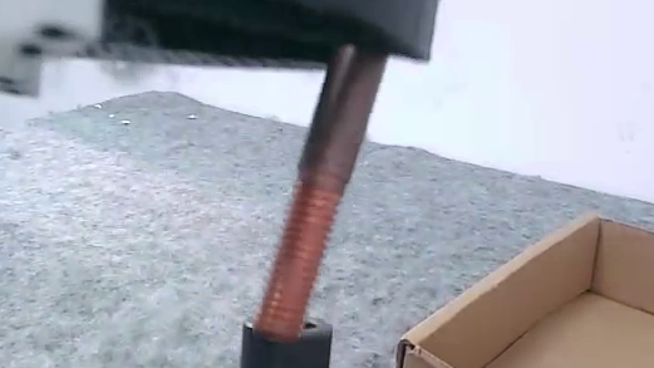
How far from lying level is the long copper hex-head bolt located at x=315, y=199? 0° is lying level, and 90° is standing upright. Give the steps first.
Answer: Ends: lower x=275, y=340; upper x=359, y=47
Axis, upper to lower (right, down, forward): [-0.28, 0.94, 0.21]
Up: [0.01, -0.94, -0.34]
Result: 73°
